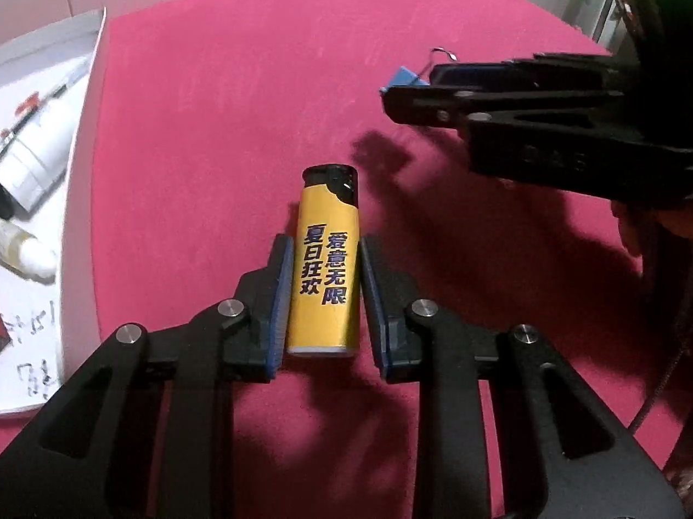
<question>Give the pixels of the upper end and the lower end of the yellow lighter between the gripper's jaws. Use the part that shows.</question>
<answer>column 334, row 163 and column 319, row 356</answer>
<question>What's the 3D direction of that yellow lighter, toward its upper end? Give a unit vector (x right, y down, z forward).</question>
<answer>x=0.04, y=-0.90, z=0.43</answer>
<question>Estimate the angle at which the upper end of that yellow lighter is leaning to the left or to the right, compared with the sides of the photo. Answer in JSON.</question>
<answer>{"direction": "right", "degrees": 5}</answer>
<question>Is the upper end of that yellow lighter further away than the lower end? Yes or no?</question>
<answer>Yes</answer>
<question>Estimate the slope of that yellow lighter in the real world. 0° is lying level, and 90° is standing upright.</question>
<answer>0°</answer>
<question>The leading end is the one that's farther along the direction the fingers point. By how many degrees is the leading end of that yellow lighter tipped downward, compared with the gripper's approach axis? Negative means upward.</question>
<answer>-34</answer>
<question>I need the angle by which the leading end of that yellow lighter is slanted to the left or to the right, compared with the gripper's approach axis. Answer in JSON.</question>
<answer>{"direction": "right", "degrees": 5}</answer>
